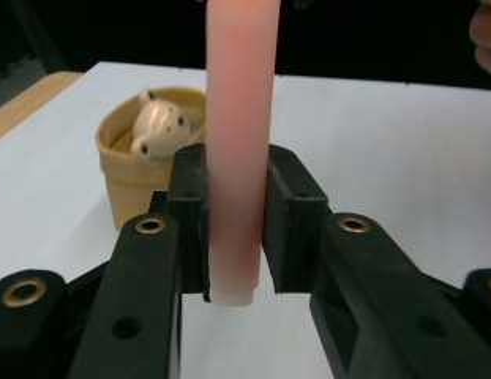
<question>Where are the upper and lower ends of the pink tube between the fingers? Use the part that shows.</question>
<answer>column 243, row 0 and column 233, row 304</answer>
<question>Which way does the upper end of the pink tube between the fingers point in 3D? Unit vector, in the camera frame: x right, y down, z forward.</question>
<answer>[0.04, -0.95, -0.30]</answer>
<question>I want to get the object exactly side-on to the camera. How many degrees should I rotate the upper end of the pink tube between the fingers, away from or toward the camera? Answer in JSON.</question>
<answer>{"turn": "away", "degrees": 15}</answer>
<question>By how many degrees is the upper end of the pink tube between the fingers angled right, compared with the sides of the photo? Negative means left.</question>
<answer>2</answer>
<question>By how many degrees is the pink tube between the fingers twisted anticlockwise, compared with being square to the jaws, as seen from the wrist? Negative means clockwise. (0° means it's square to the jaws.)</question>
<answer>0</answer>
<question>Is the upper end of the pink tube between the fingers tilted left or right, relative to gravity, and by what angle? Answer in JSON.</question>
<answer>{"direction": "right", "degrees": 7}</answer>
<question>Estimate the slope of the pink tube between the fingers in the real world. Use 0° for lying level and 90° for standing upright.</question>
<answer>62°.</answer>
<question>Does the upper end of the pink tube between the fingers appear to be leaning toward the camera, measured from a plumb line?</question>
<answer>No.</answer>
